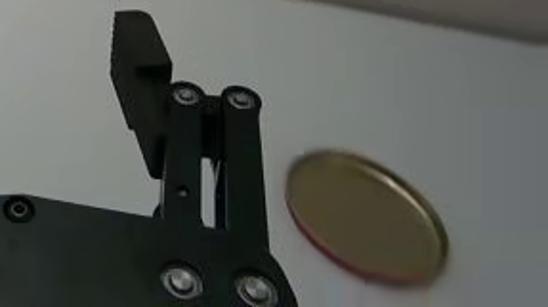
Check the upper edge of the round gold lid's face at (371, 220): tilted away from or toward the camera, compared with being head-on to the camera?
Away.

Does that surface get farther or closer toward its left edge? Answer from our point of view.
Closer.

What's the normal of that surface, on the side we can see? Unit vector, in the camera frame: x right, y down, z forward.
x=0.33, y=-0.65, z=-0.69

